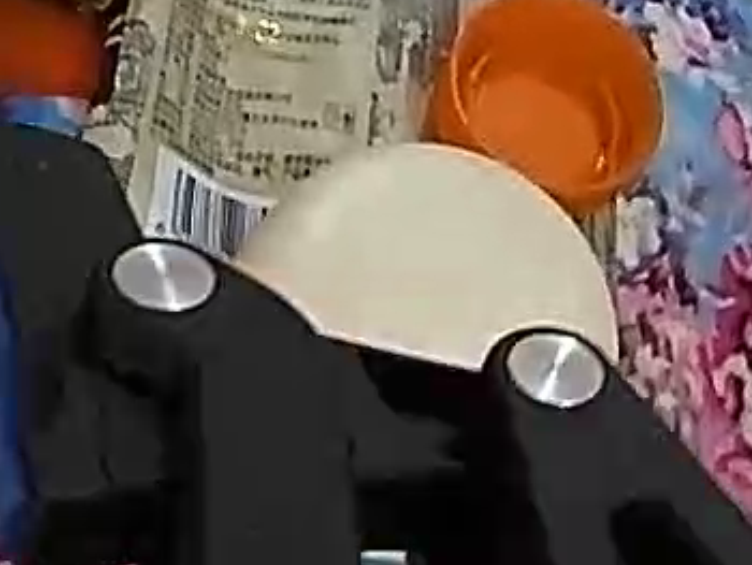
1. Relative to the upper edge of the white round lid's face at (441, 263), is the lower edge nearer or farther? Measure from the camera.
nearer
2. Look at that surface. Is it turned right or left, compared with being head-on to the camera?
right
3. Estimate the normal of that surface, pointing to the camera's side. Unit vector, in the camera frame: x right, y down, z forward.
[0.43, -0.39, -0.82]
